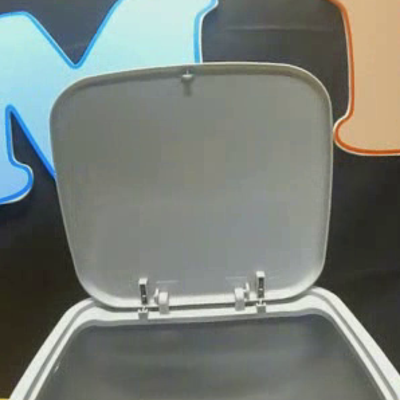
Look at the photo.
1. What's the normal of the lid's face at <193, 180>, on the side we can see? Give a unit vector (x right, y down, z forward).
[0.00, 0.25, -0.97]
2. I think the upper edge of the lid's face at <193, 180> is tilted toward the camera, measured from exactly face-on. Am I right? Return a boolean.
true
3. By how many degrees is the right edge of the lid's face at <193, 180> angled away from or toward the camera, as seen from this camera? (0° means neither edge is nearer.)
toward the camera by 1°
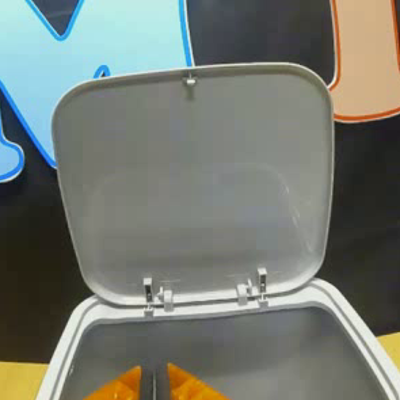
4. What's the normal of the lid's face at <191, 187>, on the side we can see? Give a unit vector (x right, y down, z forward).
[0.05, 0.40, -0.91]
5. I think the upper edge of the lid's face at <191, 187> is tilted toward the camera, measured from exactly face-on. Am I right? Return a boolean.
true
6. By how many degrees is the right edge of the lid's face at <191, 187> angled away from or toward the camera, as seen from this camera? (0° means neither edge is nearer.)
away from the camera by 2°
